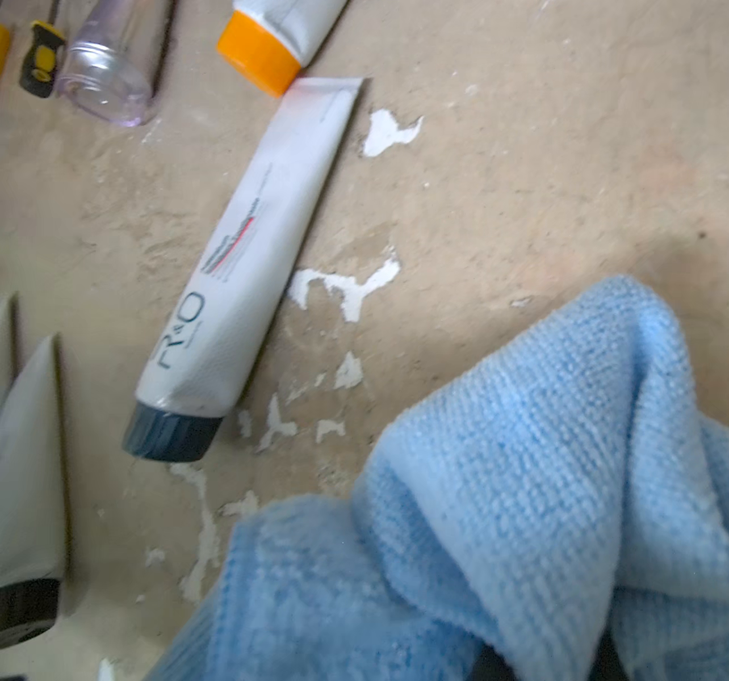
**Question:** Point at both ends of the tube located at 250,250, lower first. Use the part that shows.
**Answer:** 158,460 and 335,58

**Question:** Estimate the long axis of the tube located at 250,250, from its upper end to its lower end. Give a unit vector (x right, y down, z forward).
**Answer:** x=-0.34, y=0.94, z=-0.02

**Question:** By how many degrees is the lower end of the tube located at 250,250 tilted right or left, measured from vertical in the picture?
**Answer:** left by 24°

